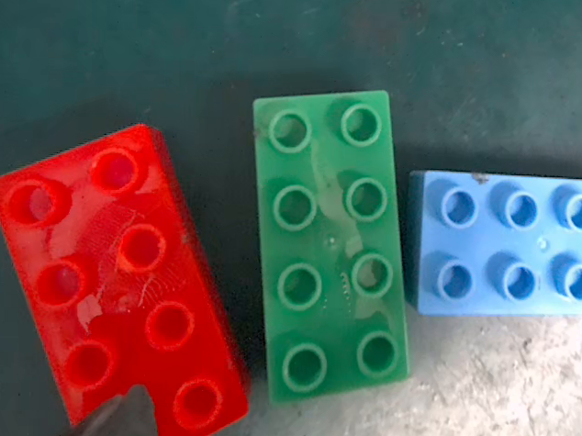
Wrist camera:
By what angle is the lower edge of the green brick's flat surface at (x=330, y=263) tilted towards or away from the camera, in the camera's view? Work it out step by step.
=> Normal (right, down, forward): (-0.04, 0.02, -1.00)
Result: 5° away.
